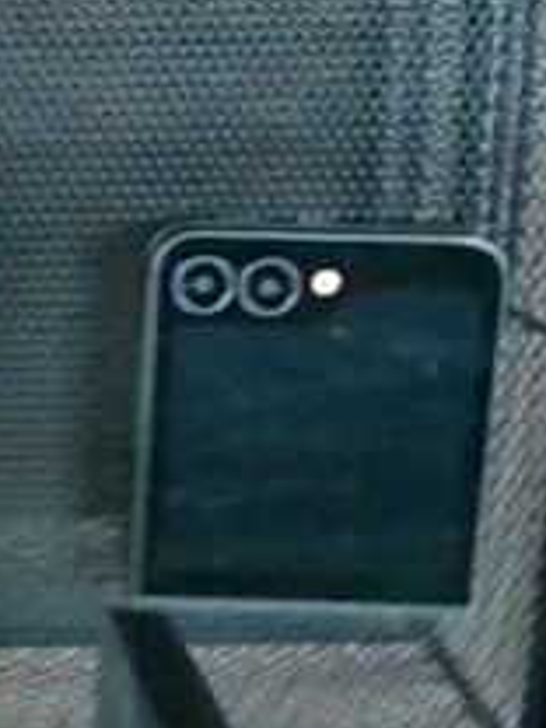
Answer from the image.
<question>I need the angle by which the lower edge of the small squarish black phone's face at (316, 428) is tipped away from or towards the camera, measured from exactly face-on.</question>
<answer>away from the camera by 20°</answer>
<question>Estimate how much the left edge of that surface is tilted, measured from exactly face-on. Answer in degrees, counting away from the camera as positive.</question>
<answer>-17</answer>
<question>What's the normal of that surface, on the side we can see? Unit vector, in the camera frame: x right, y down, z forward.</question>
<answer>(0.25, 0.30, -0.92)</answer>
